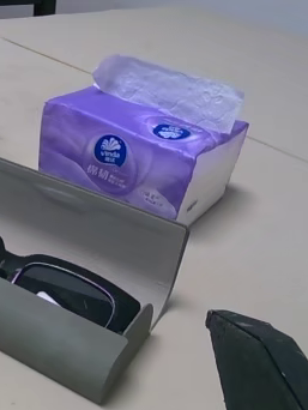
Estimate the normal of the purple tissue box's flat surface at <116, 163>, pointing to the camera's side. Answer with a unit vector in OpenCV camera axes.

[-0.45, 0.25, -0.86]

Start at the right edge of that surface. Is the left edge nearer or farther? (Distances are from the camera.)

farther

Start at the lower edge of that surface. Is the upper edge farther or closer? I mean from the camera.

closer

